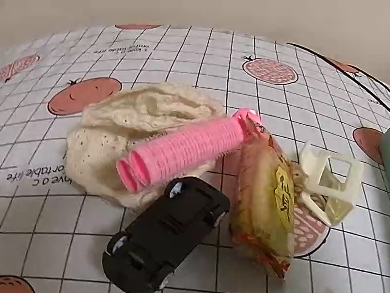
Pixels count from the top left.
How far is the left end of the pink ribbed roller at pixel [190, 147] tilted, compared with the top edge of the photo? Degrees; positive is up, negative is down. -23
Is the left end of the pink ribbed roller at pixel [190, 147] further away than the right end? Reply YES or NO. NO
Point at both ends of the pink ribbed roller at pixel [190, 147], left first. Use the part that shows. [122, 180] and [261, 121]
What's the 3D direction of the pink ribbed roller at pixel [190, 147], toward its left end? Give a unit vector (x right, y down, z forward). (-0.62, 0.27, -0.74)
